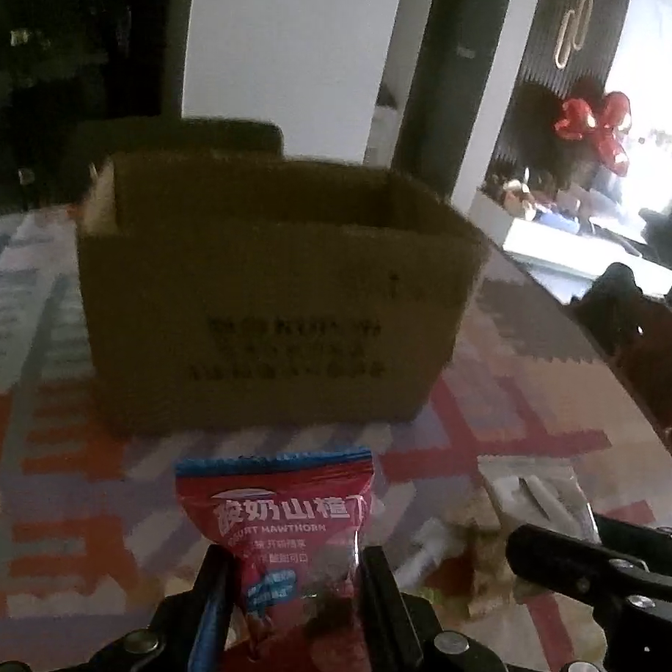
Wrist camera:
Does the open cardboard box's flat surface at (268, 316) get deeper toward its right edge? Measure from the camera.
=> yes
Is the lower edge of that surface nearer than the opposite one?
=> no
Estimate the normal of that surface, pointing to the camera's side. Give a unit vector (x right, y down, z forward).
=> [0.25, 0.62, -0.74]
